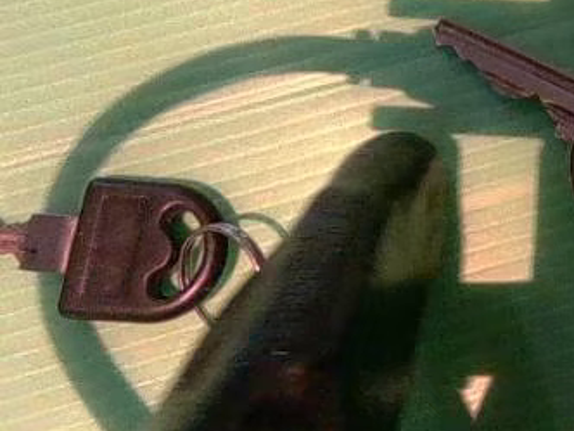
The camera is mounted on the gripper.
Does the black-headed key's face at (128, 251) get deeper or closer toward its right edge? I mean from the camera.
closer
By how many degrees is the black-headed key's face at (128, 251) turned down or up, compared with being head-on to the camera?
8° up
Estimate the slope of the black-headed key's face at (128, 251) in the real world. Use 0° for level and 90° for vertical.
7°
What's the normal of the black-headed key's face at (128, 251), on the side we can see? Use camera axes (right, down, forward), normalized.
x=-0.25, y=-0.16, z=-0.95
